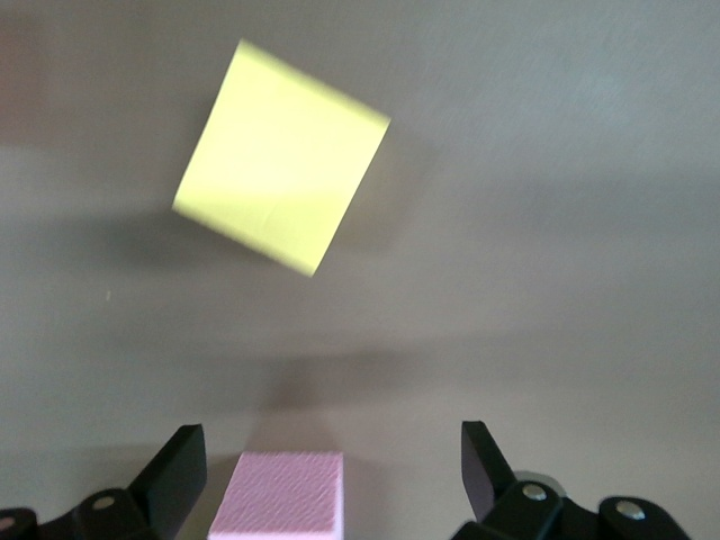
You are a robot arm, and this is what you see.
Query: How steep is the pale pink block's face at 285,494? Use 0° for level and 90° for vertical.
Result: 82°
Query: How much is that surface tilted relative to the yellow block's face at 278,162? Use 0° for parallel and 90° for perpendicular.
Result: 80°
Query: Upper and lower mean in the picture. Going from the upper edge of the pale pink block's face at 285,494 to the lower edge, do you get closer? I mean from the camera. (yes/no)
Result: yes
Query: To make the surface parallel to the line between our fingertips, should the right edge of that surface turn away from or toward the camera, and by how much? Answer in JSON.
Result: {"turn": "toward", "degrees": 1}
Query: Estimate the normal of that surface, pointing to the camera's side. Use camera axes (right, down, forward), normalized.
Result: (0.00, -1.00, -0.09)
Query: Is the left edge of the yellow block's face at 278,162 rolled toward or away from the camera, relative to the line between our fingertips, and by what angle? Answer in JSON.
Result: {"direction": "toward", "degrees": 1}
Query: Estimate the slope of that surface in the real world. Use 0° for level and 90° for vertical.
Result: 3°
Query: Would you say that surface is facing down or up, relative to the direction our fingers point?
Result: down
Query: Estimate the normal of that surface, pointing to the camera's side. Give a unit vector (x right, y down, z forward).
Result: (0.02, 0.27, -0.96)
